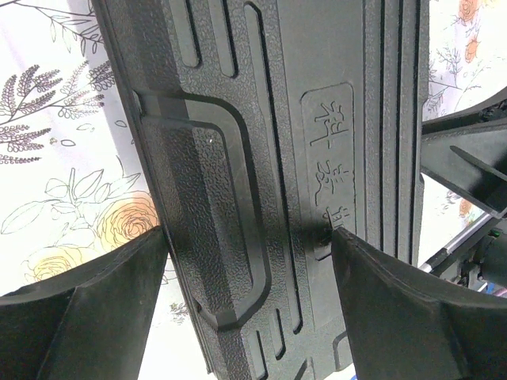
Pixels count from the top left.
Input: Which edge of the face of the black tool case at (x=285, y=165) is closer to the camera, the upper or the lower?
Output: upper
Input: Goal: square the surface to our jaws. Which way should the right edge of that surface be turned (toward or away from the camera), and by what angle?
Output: turn it 30 degrees toward the camera
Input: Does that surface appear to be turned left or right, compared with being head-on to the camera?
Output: right
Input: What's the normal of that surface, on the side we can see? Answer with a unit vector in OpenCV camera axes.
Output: x=0.50, y=0.24, z=-0.83
